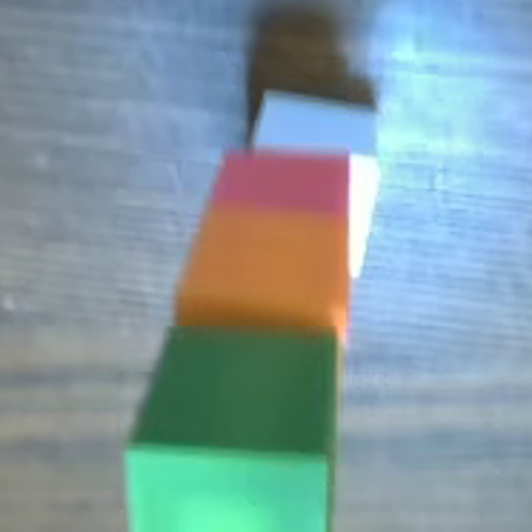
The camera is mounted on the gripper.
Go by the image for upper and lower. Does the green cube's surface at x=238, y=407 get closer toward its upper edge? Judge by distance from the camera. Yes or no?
no
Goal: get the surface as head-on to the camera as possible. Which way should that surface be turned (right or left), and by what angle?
turn it right by 5 deg
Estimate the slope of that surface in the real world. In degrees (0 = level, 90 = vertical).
84 deg
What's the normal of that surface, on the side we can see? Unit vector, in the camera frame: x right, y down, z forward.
[-0.04, -0.79, -0.61]
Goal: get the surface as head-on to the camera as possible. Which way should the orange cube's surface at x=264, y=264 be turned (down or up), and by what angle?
turn it down by 55 deg
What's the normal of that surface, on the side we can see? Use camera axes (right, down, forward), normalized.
[0.01, -0.82, -0.57]
